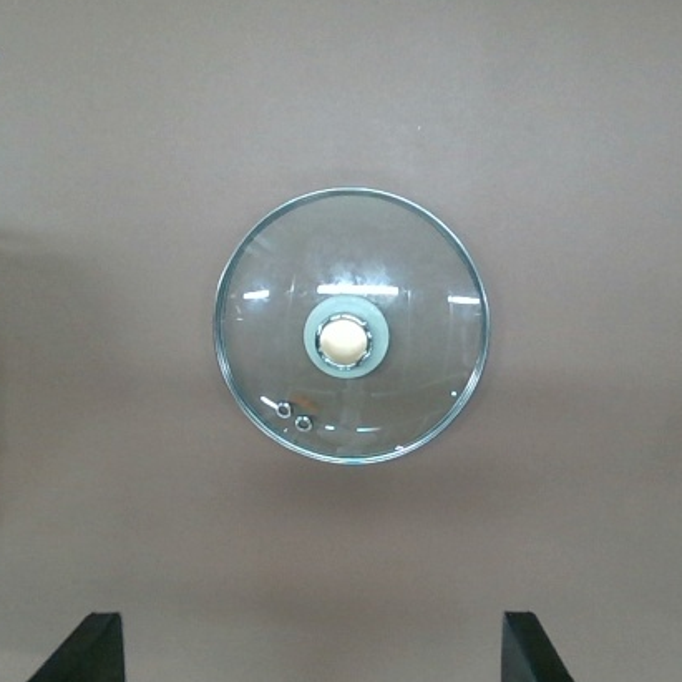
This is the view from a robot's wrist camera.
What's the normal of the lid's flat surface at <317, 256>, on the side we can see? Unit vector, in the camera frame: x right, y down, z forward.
x=-0.09, y=0.14, z=-0.99
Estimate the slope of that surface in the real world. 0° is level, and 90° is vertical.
0 degrees
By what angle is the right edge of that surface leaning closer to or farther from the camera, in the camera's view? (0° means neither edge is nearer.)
7 degrees closer
